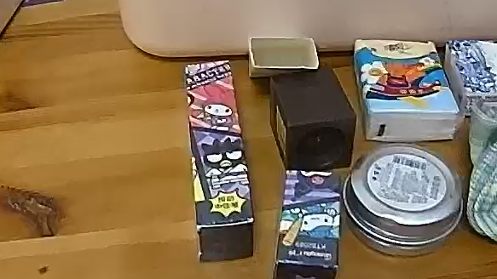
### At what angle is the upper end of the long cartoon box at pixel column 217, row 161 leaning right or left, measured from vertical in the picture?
6 deg left

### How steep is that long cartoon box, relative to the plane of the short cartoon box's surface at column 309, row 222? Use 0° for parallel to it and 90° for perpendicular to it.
0 deg

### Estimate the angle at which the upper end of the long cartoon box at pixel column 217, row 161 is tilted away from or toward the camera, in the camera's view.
47 deg away from the camera

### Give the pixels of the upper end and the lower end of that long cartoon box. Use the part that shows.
column 206, row 61 and column 228, row 261

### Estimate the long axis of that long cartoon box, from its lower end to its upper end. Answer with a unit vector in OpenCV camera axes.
[-0.11, -0.68, 0.73]

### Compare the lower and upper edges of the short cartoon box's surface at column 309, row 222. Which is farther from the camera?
the upper edge

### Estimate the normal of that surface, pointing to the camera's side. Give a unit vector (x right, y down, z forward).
[0.01, -0.74, -0.67]

